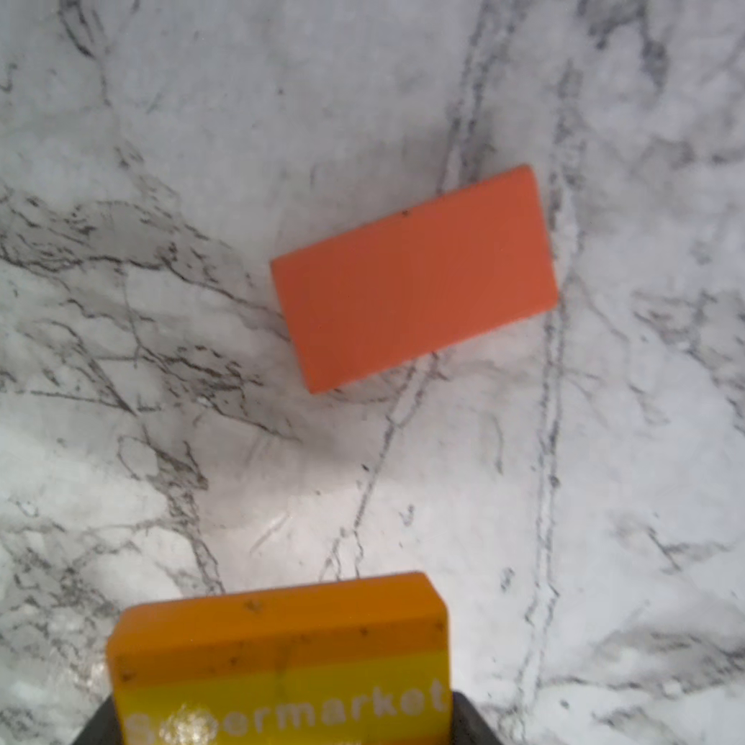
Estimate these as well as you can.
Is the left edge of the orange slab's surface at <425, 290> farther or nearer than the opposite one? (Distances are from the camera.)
nearer

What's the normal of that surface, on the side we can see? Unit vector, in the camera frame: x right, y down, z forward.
(0.21, 0.09, -0.97)

